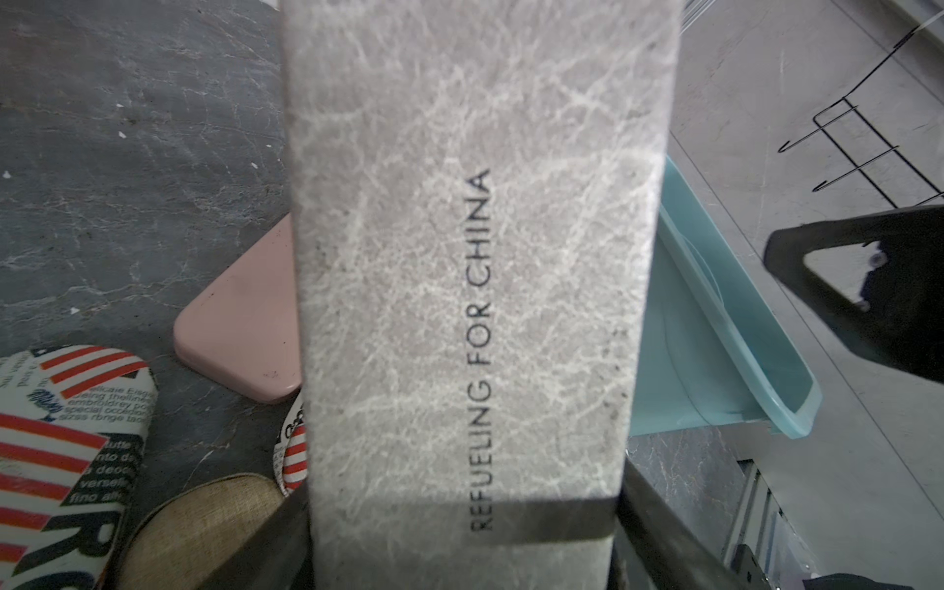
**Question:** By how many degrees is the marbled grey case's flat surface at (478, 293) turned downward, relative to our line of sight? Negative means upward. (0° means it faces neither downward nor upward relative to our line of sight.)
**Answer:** 13

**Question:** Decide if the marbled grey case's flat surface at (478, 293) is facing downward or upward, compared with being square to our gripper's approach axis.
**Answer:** Up.

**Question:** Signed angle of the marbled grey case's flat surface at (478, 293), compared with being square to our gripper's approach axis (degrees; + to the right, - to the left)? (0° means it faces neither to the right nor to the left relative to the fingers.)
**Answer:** 2

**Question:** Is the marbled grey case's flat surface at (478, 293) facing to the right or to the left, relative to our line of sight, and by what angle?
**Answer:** 4° right.

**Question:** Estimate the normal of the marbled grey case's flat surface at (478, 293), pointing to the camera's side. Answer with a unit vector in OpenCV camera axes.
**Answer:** (0.04, 0.22, -0.97)

